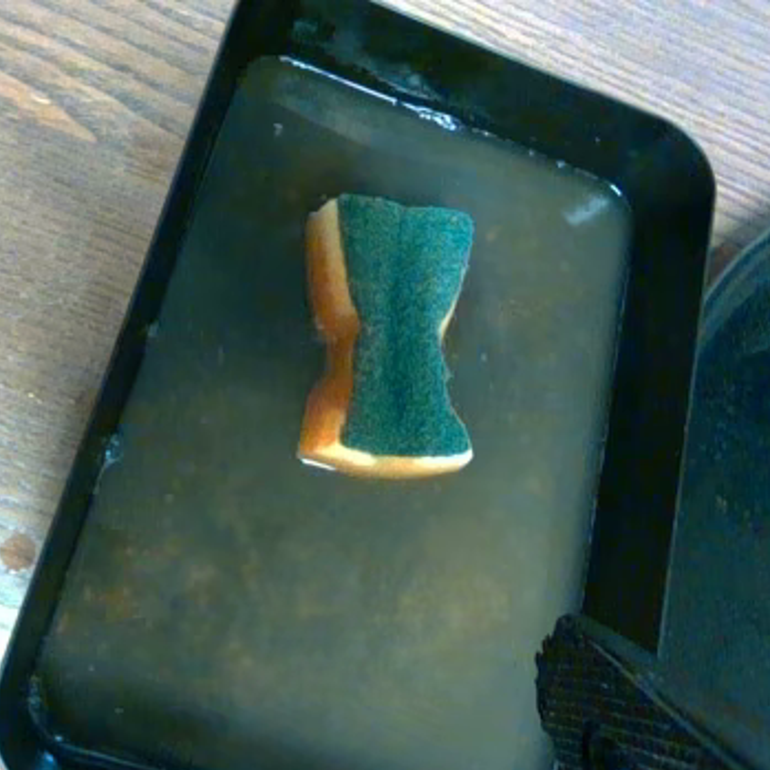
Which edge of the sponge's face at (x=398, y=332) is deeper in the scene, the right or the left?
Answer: right
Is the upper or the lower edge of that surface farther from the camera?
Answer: upper
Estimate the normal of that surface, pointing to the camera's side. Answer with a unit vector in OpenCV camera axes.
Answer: x=0.29, y=-0.21, z=-0.93
